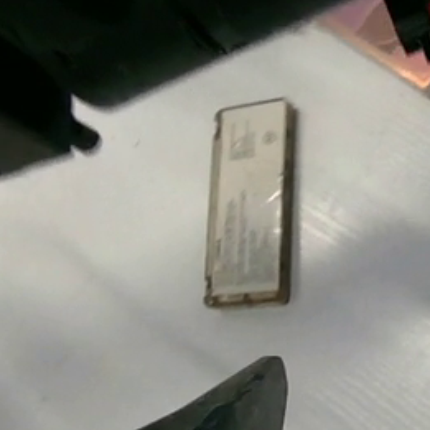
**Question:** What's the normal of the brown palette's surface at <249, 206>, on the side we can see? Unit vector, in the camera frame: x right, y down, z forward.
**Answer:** (-0.56, -0.30, -0.77)

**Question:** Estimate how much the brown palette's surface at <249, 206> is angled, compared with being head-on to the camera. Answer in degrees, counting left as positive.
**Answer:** 34

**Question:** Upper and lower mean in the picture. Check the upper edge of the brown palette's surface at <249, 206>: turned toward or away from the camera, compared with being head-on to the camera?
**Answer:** Away.

